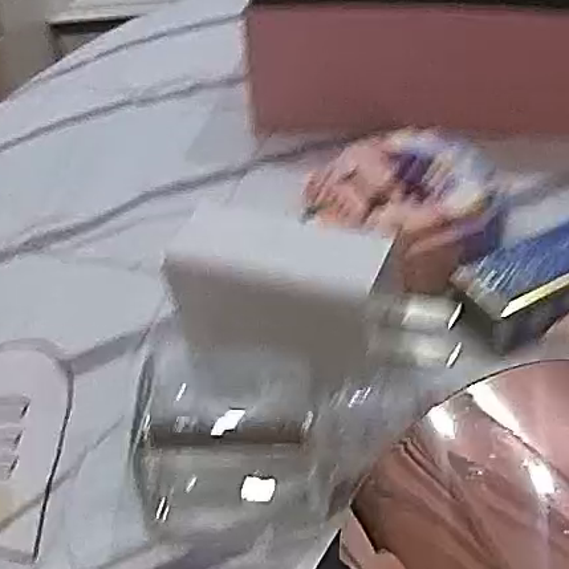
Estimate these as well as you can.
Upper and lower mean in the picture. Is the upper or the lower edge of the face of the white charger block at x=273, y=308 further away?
Lower.
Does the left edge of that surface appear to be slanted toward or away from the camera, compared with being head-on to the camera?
Away.
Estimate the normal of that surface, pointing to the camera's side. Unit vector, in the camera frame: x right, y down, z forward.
x=-0.42, y=0.54, z=-0.73
